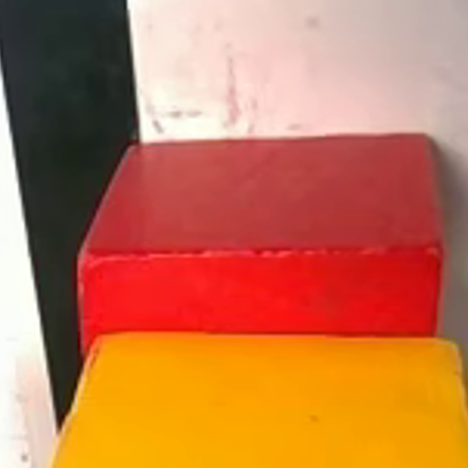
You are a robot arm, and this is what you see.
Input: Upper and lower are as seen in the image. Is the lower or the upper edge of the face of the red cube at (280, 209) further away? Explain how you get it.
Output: Normal (right, down, forward): x=-0.02, y=-0.93, z=-0.36
Result: The upper edge
